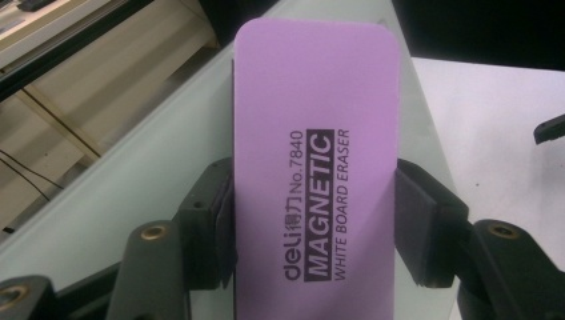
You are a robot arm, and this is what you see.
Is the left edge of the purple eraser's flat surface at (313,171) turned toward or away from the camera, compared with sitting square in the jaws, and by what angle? 5° toward the camera
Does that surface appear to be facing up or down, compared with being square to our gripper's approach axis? Up
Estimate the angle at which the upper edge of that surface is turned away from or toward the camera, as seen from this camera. 5° toward the camera
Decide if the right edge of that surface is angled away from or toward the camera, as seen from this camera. Away from the camera
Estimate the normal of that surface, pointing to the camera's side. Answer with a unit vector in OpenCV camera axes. [0.09, 0.04, -1.00]
